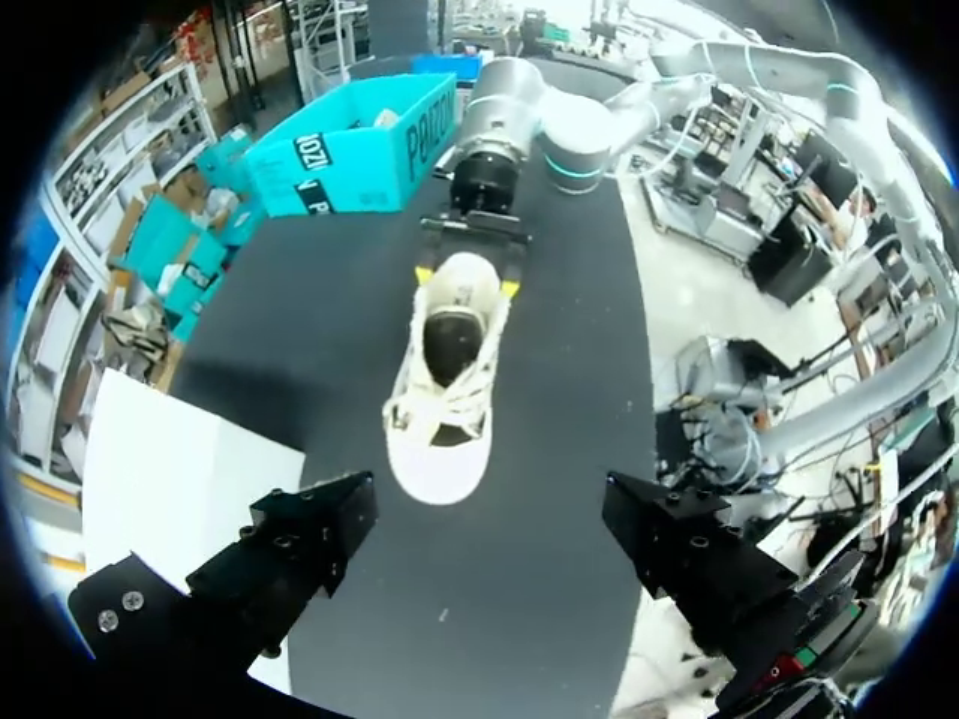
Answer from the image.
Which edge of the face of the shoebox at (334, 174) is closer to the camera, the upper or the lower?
The upper edge
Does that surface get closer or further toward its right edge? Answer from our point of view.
Closer
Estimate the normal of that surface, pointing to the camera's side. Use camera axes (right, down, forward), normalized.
[-0.10, 0.89, -0.45]
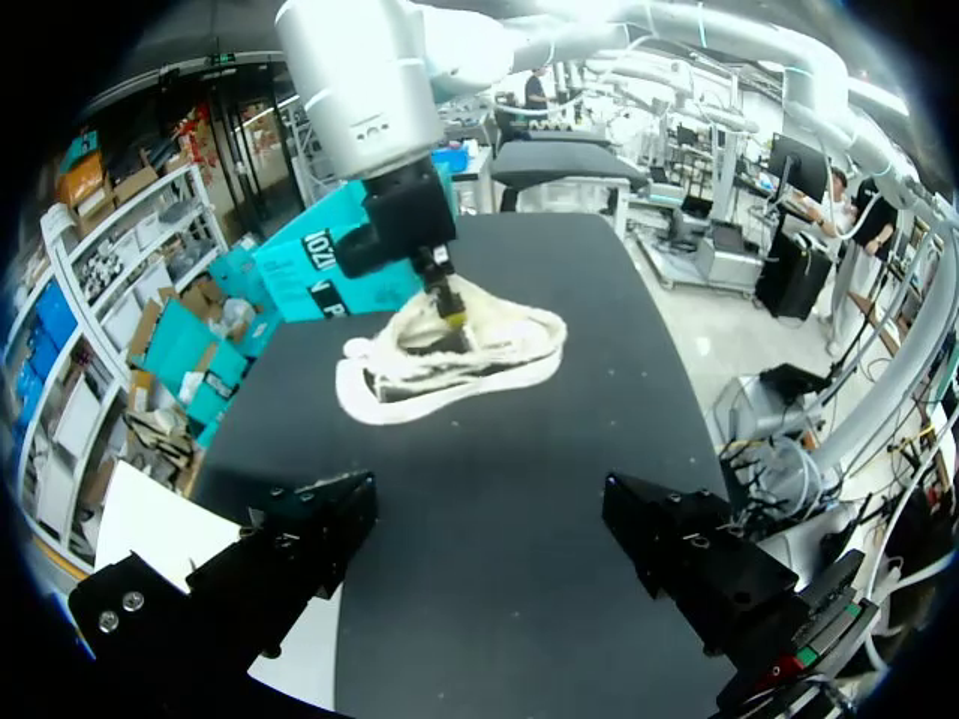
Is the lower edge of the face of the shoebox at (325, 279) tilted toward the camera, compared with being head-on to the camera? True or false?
False
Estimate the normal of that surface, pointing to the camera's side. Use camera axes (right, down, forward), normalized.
[-0.06, 0.71, -0.70]
